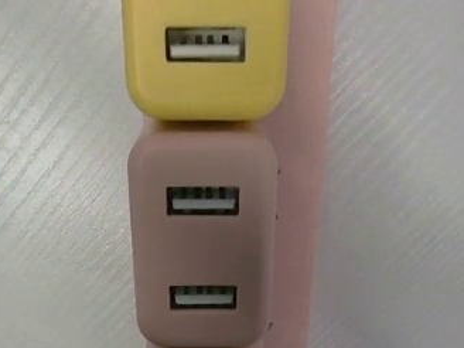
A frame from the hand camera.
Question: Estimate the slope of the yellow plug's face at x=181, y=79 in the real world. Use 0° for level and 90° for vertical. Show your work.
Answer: Normal (right, down, forward): (0.07, 0.20, -0.98)
Up: (0.04, 0.20, -0.98)
Result: 2°

